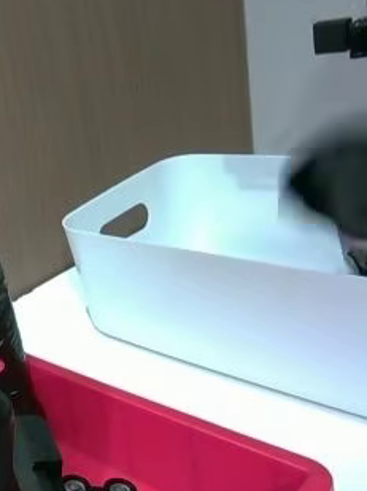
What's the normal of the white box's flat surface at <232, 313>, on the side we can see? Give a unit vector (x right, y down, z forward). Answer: (-0.55, 0.50, -0.66)
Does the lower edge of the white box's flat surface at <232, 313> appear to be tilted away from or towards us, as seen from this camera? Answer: Away
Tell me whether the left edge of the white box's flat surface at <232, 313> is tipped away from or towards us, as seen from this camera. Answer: Away
